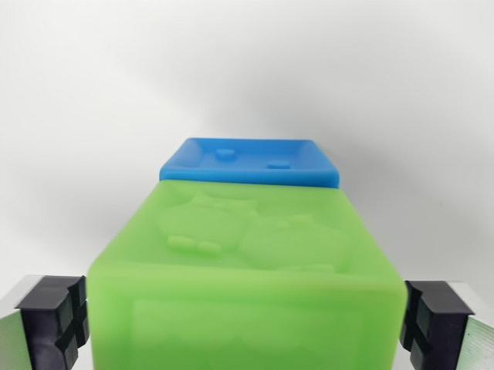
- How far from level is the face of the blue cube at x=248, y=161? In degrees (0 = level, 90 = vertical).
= 90°
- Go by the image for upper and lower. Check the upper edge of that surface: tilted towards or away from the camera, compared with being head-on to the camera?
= away from the camera
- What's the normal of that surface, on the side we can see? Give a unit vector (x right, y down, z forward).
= x=0.02, y=-0.96, z=-0.28
